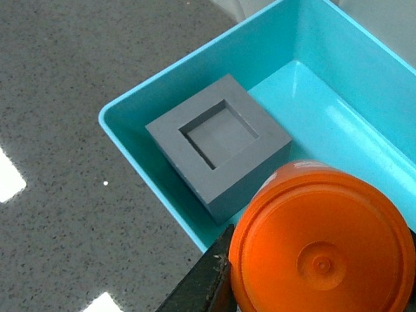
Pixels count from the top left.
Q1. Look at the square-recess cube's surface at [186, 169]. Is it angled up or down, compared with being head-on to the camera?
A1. Up

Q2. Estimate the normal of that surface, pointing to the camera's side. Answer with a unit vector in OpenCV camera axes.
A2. (-0.12, -0.45, -0.88)

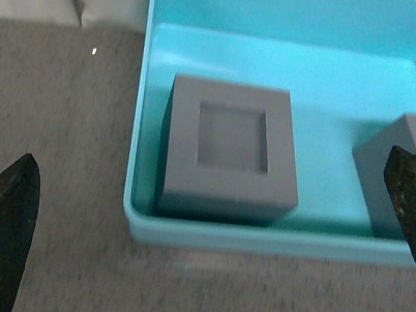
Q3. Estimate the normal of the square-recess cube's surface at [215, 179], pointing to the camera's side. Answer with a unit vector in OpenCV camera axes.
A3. (0.24, -0.40, -0.89)

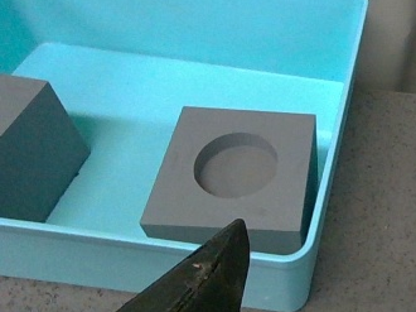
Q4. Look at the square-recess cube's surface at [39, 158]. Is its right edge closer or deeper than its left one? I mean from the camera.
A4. Deeper

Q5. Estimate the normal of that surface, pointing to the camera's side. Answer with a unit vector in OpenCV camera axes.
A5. (0.92, 0.16, -0.35)

